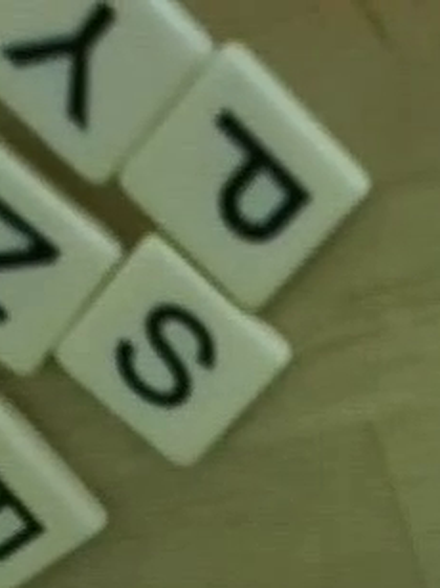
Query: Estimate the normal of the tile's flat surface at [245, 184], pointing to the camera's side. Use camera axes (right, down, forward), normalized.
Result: [-0.28, 0.26, -0.93]
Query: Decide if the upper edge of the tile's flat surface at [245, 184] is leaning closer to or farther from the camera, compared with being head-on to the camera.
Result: Closer.
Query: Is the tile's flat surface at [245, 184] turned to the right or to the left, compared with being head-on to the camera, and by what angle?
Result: Left by 15°.
